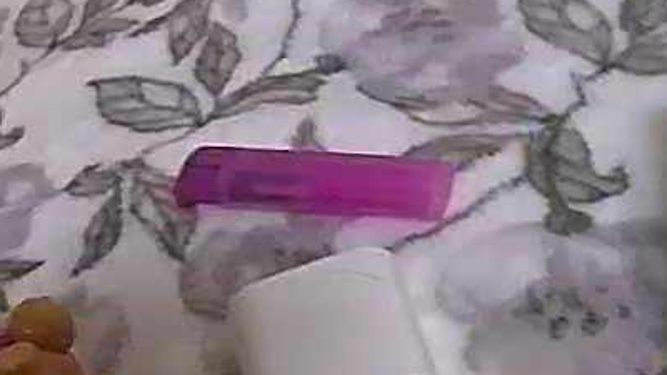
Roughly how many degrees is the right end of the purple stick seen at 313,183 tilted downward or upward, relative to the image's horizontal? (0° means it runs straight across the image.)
5° down
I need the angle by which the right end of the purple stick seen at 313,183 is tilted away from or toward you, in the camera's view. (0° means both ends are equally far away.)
22° toward
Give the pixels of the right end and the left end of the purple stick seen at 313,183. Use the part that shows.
452,197 and 174,174
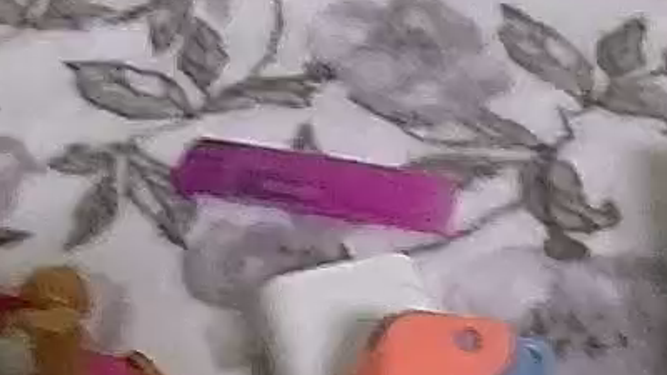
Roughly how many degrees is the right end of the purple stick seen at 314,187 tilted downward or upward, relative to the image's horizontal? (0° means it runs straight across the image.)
10° down
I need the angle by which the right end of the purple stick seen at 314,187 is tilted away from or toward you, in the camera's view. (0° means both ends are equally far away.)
13° toward
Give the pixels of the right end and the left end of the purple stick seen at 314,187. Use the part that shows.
456,214 and 170,164
